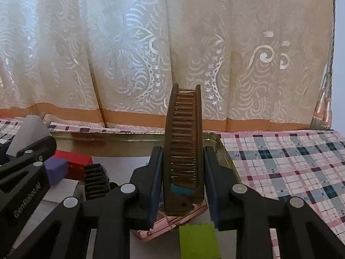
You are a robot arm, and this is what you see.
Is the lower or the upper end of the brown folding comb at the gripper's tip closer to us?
The lower end.

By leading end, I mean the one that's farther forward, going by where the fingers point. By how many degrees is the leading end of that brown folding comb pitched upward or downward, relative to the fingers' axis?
35° upward.

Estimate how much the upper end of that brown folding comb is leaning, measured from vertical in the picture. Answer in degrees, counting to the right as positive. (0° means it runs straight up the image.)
0

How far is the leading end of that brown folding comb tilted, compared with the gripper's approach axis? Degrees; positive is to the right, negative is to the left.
1

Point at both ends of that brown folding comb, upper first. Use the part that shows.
<184, 83> and <183, 216>

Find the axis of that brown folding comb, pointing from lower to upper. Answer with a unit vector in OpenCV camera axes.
(0.04, -0.84, 0.54)

